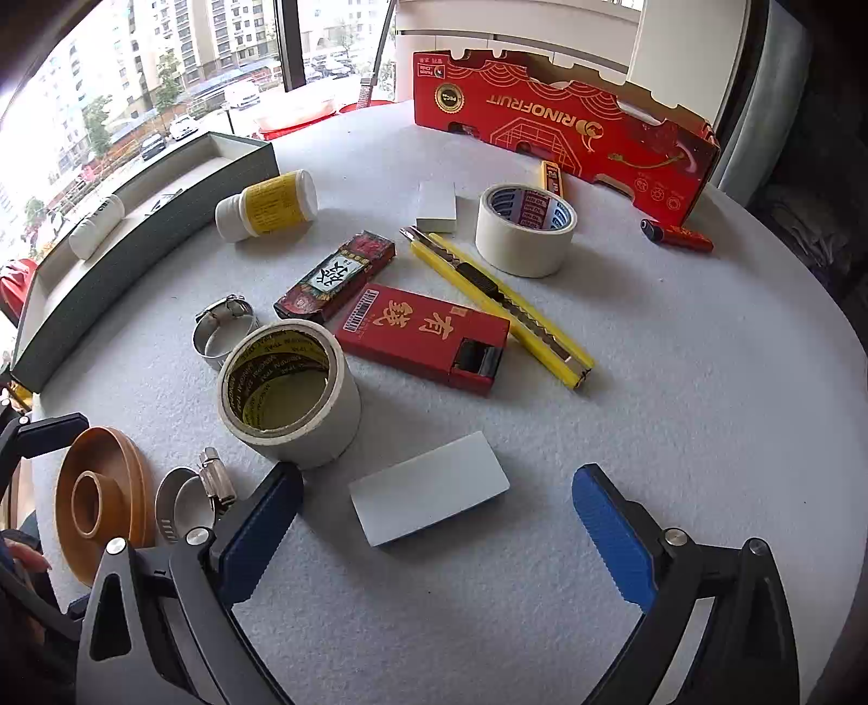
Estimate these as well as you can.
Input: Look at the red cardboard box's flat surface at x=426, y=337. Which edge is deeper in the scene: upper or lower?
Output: the upper edge
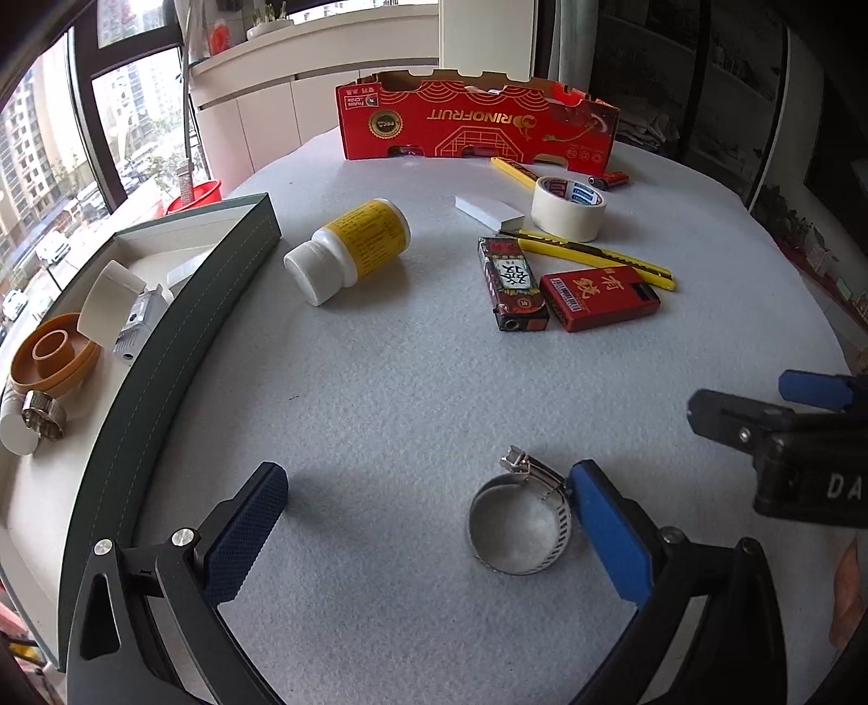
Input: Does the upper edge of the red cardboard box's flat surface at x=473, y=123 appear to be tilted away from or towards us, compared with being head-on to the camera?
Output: towards us
